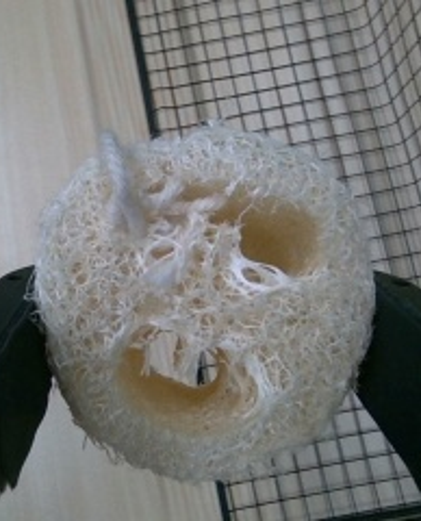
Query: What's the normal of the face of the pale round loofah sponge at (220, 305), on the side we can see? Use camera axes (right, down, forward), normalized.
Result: [0.13, -0.03, -0.99]
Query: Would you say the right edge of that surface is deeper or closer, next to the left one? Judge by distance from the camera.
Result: deeper
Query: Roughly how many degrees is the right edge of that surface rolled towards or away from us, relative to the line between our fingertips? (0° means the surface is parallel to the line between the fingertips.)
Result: 0°
